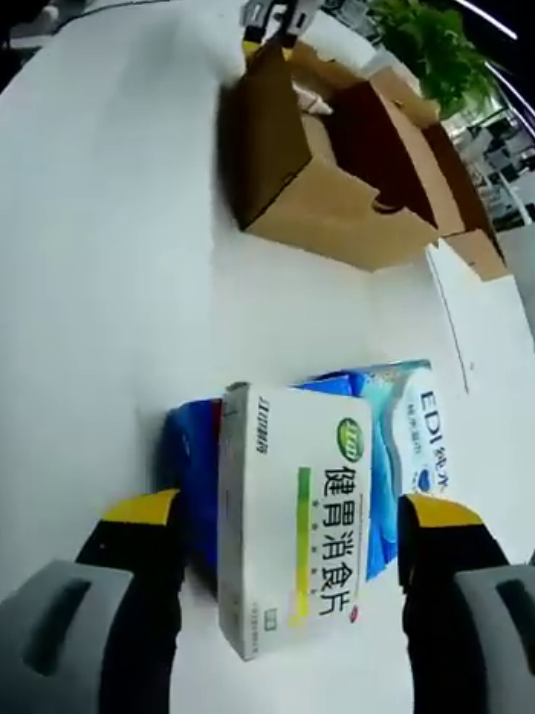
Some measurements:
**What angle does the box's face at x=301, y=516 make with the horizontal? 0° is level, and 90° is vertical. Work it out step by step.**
Normal (right, down, forward): [0.47, -0.23, -0.85]
Up: [0.51, -0.24, -0.83]
Result: 2 degrees.

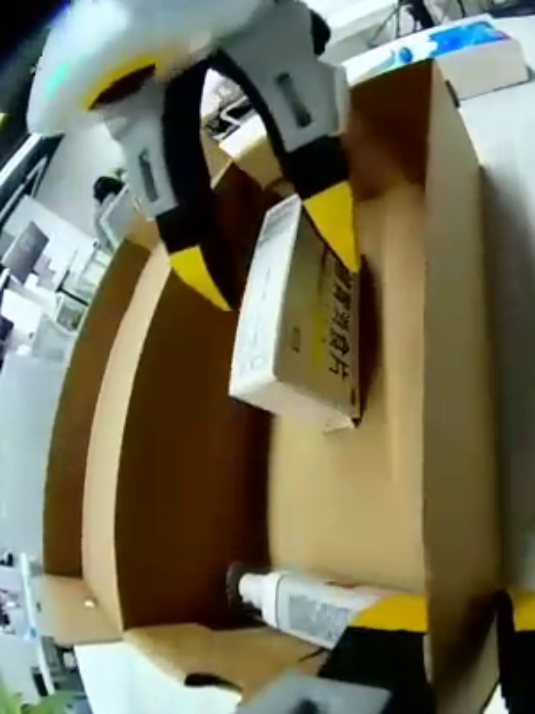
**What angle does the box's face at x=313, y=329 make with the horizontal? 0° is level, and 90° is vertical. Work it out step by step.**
Normal (right, down, forward): [0.69, -0.25, -0.68]
Up: [-0.69, -0.40, -0.61]
Result: 88 degrees.

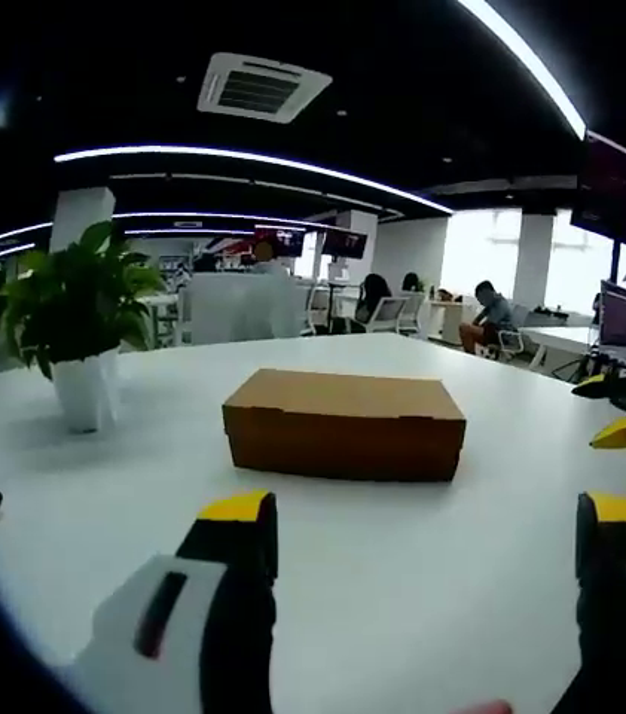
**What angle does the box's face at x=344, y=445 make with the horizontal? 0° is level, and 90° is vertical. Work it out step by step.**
Normal (right, down, forward): [-0.17, 0.24, -0.95]
Up: [0.03, -0.97, -0.26]
Result: 90 degrees.

